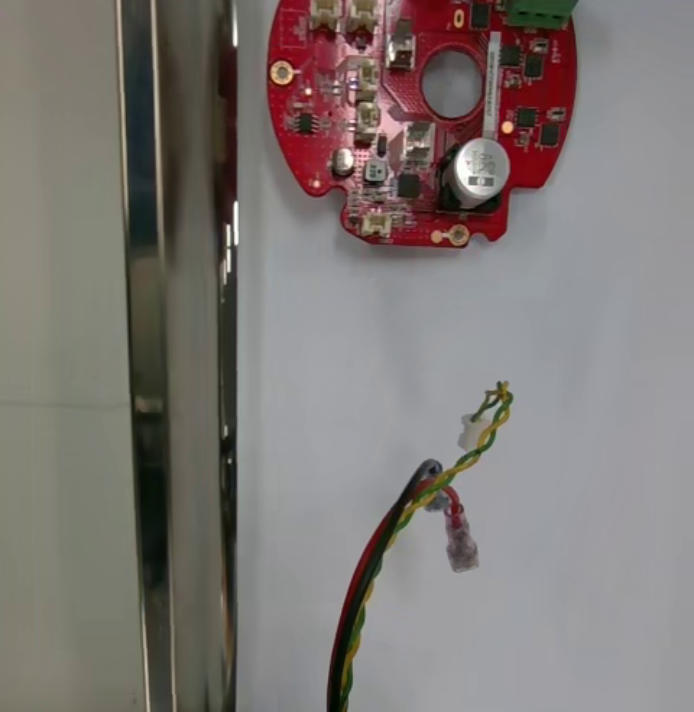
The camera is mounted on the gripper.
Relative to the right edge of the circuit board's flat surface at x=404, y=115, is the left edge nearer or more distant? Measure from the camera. Nearer.
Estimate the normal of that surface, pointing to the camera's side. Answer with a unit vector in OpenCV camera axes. (0.09, 0.05, -1.00)
